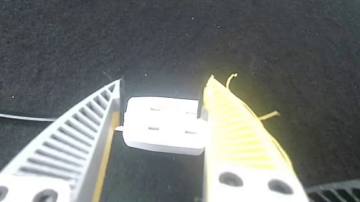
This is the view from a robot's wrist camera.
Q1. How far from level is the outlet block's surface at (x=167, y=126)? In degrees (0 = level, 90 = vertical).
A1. 5°.

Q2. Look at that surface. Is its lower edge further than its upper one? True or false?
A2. False.

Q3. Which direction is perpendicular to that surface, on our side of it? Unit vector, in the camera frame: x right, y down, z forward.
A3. x=0.08, y=-0.38, z=-0.92

